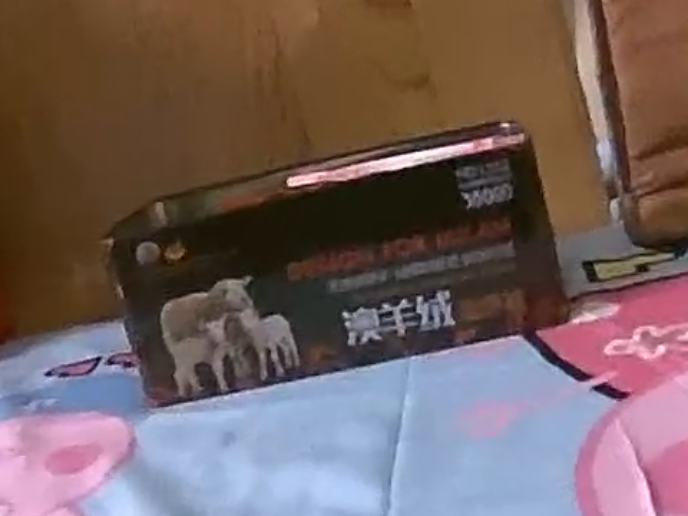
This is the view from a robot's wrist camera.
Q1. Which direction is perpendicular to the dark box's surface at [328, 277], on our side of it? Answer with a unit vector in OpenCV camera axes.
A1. [-0.06, 0.23, -0.97]

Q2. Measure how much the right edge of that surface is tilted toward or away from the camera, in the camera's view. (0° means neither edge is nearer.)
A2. 4 deg toward

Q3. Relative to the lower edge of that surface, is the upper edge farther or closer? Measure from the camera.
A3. closer

